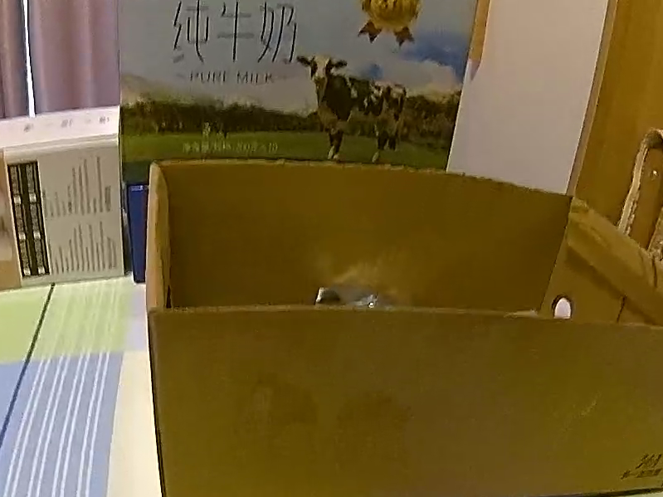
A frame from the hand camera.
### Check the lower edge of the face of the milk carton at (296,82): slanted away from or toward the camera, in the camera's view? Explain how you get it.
Normal (right, down, forward): x=0.22, y=0.41, z=-0.89
Result: Away from the camera.

